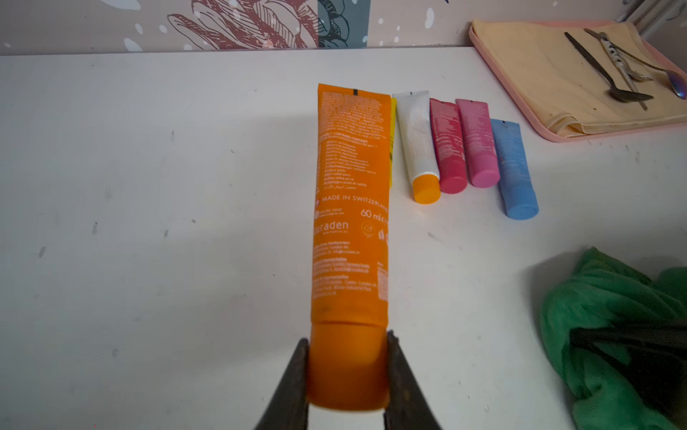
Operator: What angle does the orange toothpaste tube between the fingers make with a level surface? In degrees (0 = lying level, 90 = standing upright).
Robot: 7°
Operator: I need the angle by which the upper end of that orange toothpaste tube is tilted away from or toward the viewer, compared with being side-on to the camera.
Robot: 21° away from the viewer
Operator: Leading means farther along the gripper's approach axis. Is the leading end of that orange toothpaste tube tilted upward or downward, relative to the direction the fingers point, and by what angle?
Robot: 42° upward
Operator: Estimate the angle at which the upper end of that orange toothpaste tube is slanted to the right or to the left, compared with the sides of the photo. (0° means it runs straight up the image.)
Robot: 2° to the right
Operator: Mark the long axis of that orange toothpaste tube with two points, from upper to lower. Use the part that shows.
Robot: (355,84) and (343,411)
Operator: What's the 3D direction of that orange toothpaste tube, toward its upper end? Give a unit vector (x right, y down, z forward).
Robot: [0.05, -0.94, 0.34]
